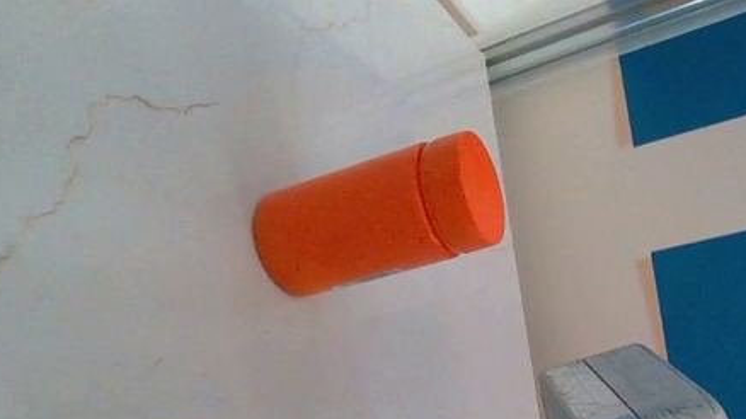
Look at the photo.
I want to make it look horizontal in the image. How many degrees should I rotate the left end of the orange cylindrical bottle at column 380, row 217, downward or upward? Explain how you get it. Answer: Ends: left column 259, row 254; right column 499, row 182
Result: turn it up by 17 deg
